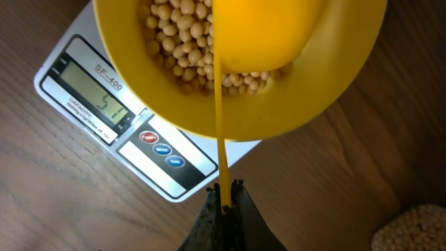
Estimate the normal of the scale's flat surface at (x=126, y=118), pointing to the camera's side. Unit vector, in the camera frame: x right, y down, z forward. (-0.04, 0.40, -0.92)
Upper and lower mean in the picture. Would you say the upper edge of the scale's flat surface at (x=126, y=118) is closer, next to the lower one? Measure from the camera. yes
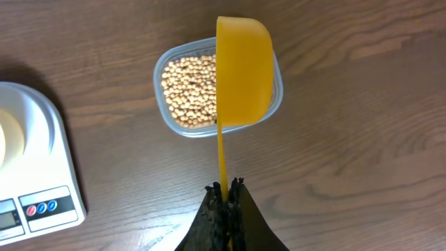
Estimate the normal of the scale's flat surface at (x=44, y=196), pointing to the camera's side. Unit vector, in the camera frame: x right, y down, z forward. (0.12, 0.09, -0.99)
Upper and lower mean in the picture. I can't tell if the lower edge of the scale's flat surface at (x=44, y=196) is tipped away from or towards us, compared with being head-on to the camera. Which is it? away from us
